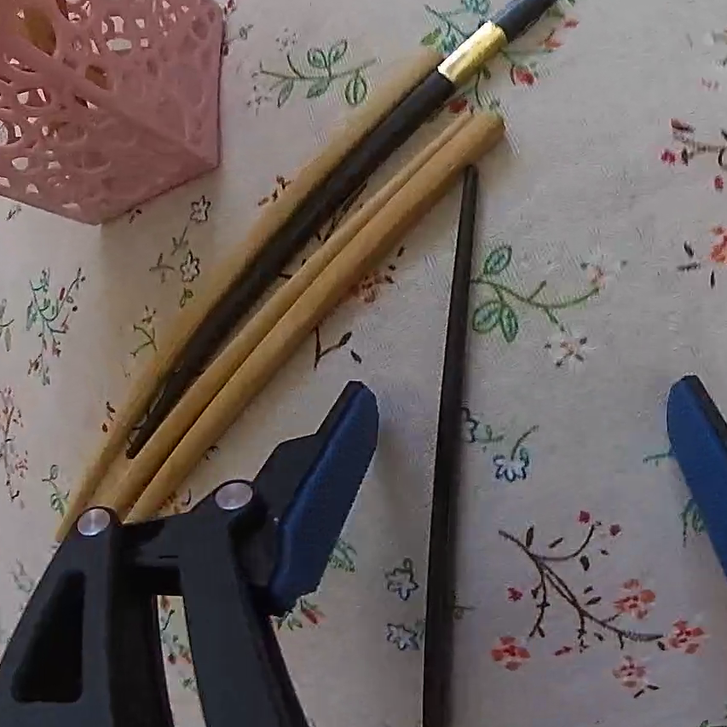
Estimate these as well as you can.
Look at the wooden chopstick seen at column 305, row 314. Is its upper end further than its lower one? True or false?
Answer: False.
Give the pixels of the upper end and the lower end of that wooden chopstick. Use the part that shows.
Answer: column 499, row 117 and column 134, row 523
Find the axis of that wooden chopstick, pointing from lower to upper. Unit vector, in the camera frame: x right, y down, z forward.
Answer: x=0.66, y=-0.68, z=-0.32
